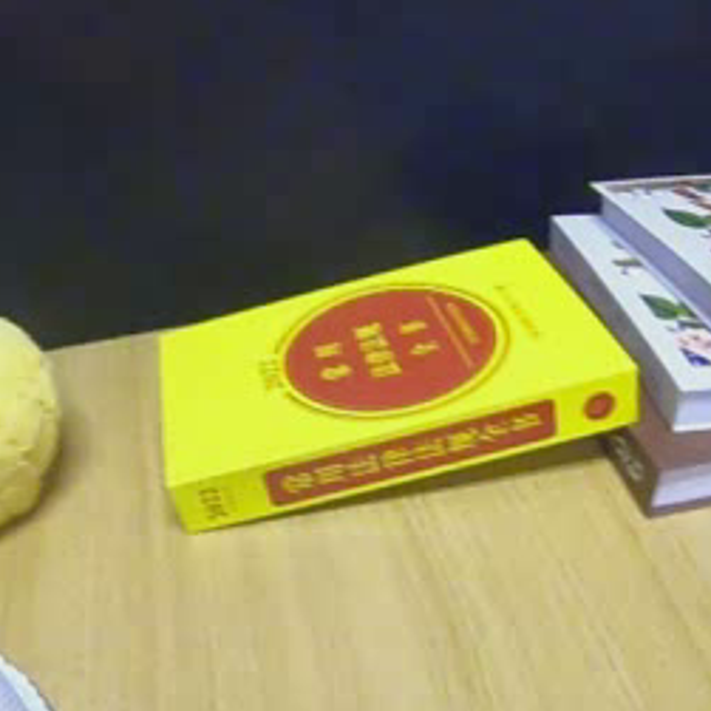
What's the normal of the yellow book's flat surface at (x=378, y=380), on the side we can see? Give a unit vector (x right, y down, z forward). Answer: (-0.18, -0.81, -0.57)
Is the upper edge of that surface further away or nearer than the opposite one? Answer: further away
